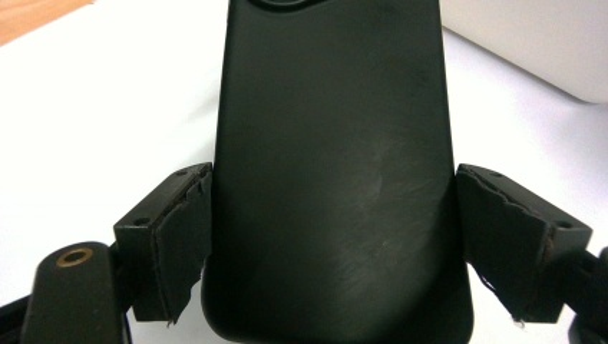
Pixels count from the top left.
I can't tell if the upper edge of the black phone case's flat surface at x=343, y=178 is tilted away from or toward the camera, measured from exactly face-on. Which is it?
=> Away from the camera
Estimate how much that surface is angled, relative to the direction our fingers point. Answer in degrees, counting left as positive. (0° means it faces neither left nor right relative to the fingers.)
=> -2
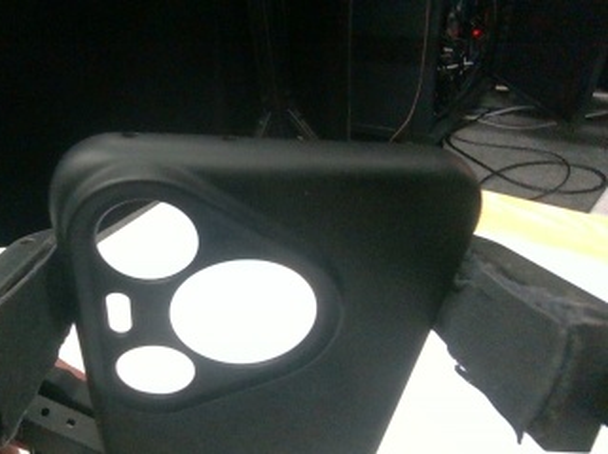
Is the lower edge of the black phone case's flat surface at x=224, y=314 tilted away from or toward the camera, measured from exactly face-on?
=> Away from the camera
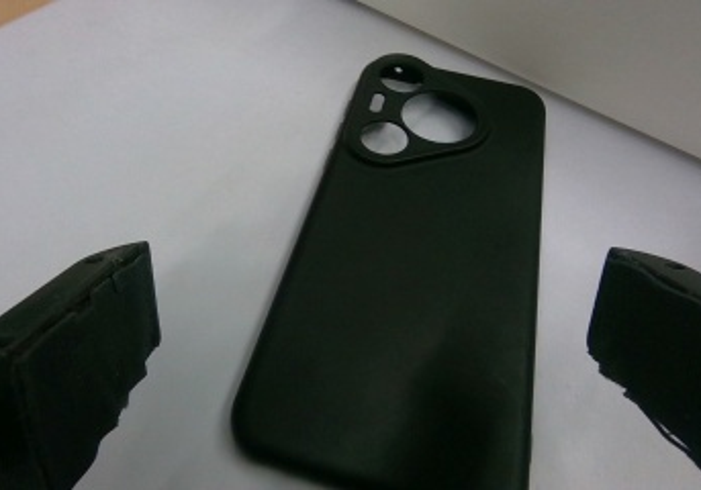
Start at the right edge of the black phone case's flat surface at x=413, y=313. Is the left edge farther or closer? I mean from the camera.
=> Closer
